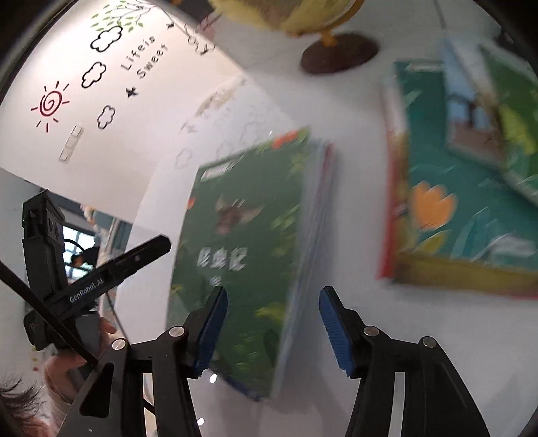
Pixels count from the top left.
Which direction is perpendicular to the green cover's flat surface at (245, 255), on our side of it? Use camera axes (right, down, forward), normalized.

(-0.56, -0.34, -0.75)

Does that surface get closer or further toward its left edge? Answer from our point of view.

further

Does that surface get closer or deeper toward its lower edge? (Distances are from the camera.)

closer

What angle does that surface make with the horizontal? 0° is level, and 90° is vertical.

2°

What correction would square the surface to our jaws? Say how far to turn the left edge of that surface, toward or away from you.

turn it toward me by 34°

